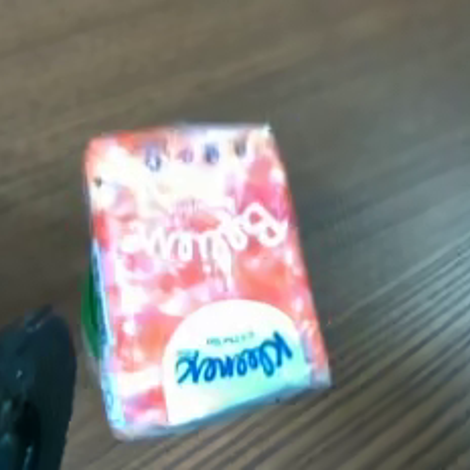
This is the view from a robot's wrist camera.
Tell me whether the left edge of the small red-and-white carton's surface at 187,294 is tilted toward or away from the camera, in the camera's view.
toward

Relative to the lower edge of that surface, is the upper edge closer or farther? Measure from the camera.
farther

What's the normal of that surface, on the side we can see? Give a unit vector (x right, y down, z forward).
[0.21, -0.27, -0.94]

